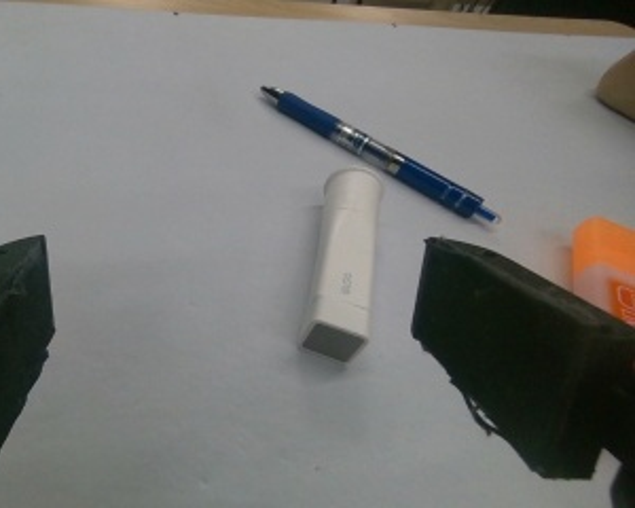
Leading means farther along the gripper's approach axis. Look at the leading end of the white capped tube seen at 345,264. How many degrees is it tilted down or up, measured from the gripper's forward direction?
up by 30°
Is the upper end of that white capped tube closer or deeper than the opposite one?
deeper
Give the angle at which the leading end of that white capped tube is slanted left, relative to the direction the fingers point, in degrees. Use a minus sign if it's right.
-20
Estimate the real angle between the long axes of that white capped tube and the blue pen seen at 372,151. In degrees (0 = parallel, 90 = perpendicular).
64°
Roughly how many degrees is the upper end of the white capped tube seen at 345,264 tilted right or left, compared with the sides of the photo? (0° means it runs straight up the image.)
right by 7°
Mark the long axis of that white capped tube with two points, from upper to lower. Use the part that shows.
356,168 and 333,360
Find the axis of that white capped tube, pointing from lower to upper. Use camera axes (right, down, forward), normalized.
(0.12, -0.70, 0.70)
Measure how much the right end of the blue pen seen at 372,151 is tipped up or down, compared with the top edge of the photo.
down by 29°
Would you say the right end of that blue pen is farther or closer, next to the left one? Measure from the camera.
closer
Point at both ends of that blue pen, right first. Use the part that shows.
496,221 and 260,88
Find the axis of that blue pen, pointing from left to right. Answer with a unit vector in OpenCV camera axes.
(0.80, 0.58, -0.18)
